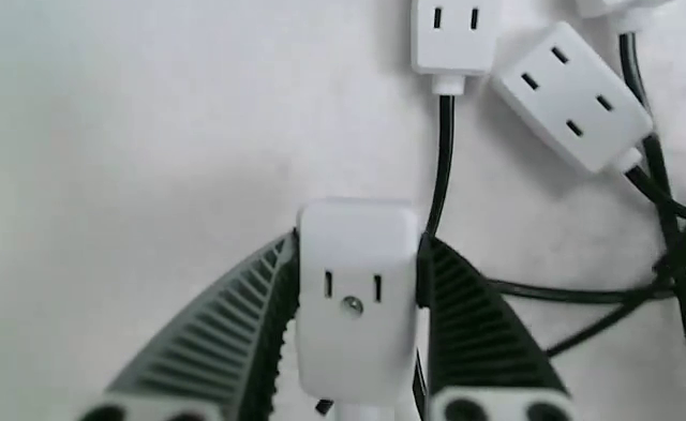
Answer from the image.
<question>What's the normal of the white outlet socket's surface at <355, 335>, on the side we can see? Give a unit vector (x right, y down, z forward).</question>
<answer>(-0.13, 0.32, -0.94)</answer>
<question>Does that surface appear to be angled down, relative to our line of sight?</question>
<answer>yes</answer>
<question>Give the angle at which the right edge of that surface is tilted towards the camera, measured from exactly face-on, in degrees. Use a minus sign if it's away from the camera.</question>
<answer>8</answer>
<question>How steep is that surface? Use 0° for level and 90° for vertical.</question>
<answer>4 degrees</answer>
